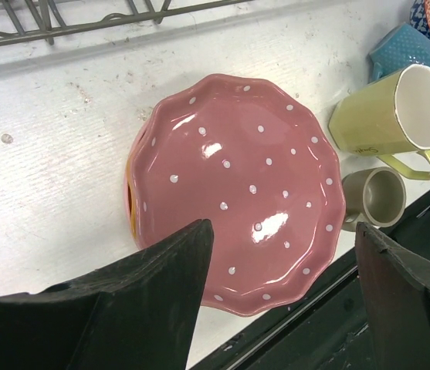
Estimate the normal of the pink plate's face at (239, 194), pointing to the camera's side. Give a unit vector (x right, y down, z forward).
(0.39, -0.13, -0.91)

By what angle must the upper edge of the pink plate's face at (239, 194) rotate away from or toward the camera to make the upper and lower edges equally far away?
turn it 7 deg toward the camera

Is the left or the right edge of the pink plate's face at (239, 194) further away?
right

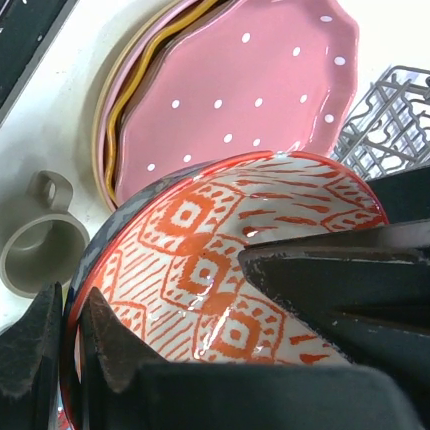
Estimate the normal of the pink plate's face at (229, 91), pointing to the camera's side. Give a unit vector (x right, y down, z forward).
(0.58, 0.57, -0.58)

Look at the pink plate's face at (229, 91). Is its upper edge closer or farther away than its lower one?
closer

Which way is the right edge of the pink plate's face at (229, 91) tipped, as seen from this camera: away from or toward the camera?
away

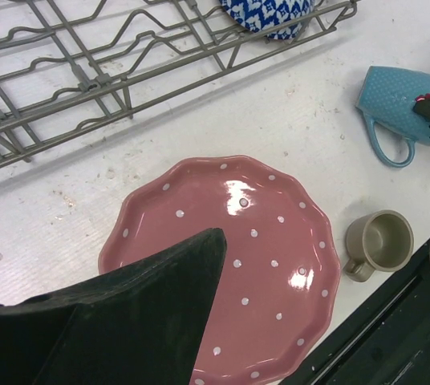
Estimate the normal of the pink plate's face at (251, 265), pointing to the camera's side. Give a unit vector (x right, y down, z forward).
(0.22, -0.27, -0.94)

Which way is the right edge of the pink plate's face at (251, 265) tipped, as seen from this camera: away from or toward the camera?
away

